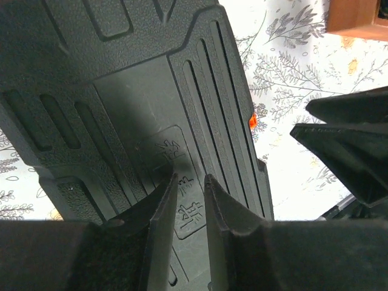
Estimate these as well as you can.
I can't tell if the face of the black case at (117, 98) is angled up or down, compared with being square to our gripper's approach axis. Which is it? up
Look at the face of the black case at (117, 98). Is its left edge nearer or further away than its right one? nearer
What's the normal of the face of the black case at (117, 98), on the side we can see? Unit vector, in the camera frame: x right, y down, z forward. (0.43, 0.26, -0.86)
